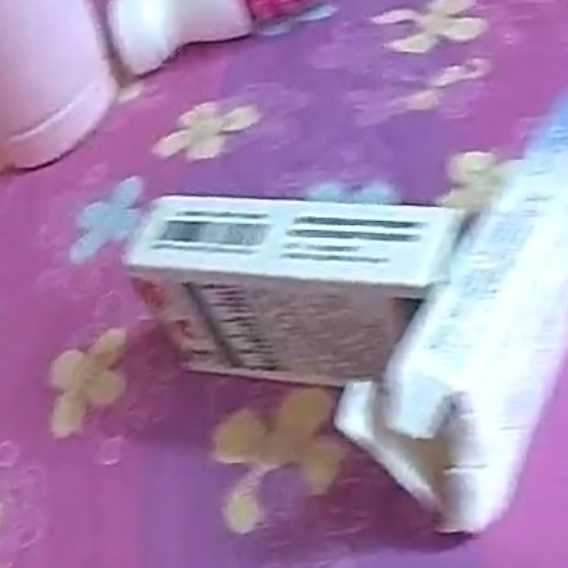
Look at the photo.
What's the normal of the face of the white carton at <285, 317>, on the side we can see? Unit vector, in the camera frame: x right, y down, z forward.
x=-0.37, y=0.75, z=-0.54
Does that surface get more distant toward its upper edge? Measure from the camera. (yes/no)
no
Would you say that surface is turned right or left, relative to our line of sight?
left
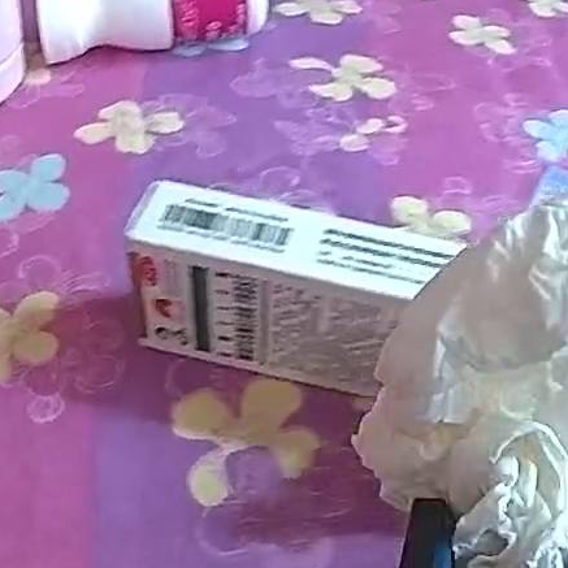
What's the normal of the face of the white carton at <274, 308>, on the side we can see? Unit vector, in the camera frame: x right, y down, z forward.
x=-0.25, y=0.70, z=-0.67
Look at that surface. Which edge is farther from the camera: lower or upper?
lower
